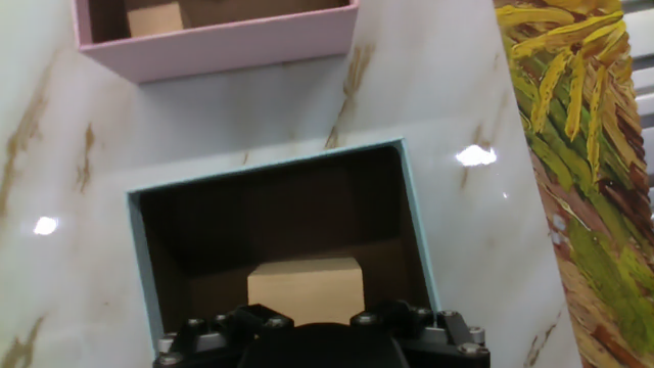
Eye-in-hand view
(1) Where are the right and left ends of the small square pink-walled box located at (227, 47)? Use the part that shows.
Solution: (359, 31) and (81, 65)
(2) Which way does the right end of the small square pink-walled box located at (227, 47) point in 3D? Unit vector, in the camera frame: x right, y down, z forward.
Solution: (0.99, -0.14, 0.04)
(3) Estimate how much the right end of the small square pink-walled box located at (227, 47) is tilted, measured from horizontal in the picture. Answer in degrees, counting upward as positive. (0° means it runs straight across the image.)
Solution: 7
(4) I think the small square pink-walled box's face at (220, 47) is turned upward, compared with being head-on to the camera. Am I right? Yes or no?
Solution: no
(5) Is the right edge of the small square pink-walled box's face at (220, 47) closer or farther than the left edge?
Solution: farther
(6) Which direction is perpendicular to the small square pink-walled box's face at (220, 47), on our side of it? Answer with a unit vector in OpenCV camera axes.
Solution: (0.16, 0.99, -0.03)
